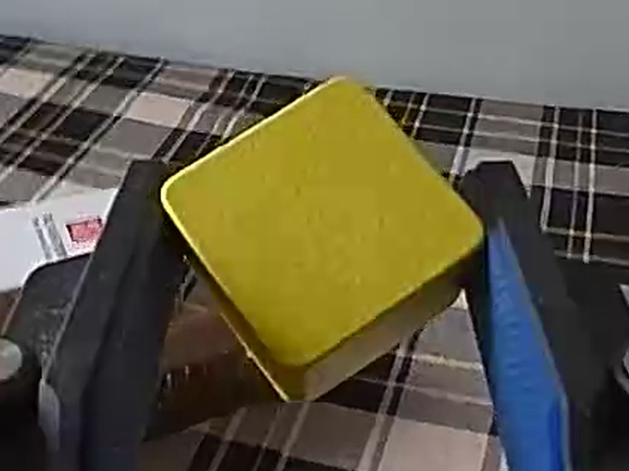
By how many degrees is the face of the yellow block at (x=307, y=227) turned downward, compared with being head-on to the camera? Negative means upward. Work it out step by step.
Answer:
Normal (right, down, forward): (-0.01, -0.32, -0.95)
Result: -19
